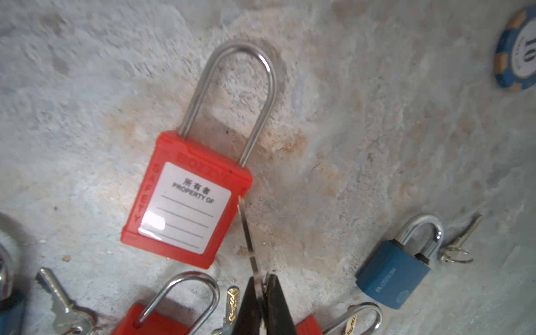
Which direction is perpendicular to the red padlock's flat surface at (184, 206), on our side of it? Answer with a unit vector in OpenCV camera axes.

(0.22, 0.23, -0.95)

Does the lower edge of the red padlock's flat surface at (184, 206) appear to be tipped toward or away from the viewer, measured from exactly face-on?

away

